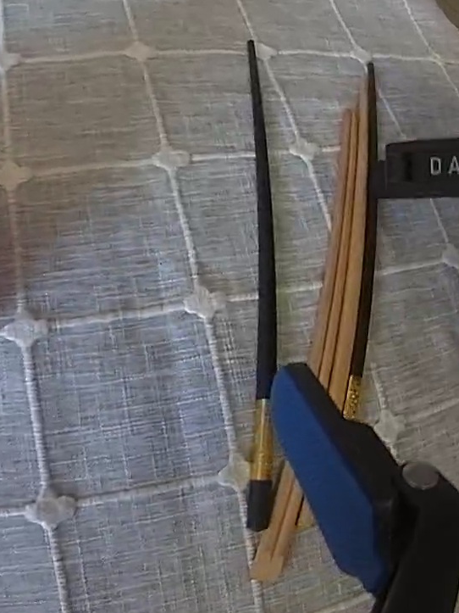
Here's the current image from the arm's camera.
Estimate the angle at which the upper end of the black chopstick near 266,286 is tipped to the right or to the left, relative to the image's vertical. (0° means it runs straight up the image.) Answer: 0°
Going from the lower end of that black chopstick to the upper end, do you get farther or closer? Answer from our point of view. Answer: Farther
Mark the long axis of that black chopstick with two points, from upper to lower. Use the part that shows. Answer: 251,40 and 255,531
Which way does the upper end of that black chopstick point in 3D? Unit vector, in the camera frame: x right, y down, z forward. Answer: x=0.02, y=-0.94, z=0.34
